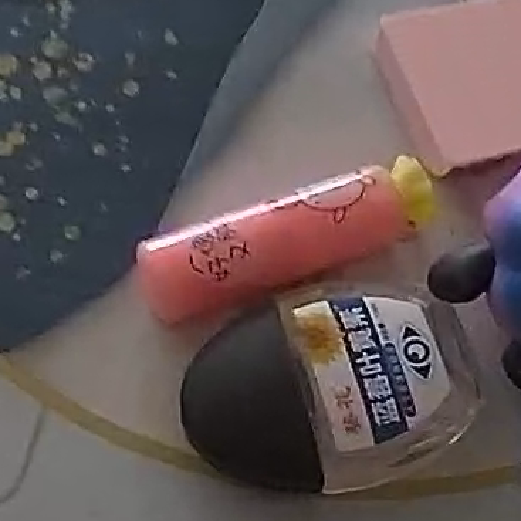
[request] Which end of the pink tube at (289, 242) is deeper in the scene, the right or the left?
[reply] right
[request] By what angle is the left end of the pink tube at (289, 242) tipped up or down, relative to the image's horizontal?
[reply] down by 22°
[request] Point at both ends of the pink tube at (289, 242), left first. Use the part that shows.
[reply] (144, 300) and (433, 182)
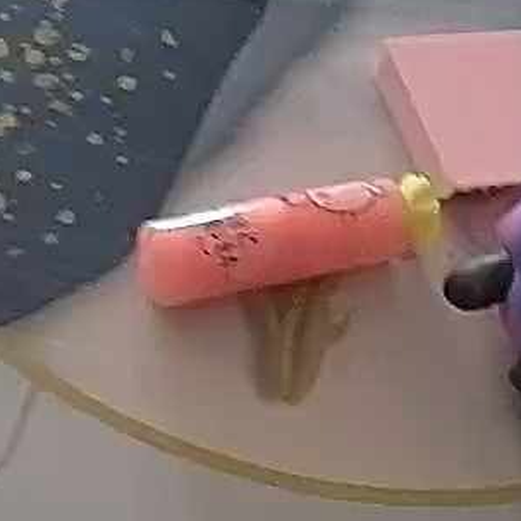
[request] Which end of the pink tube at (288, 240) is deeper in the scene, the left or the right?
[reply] right
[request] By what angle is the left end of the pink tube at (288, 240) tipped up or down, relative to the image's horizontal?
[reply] down by 13°
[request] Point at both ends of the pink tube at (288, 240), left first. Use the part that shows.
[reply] (137, 274) and (440, 206)
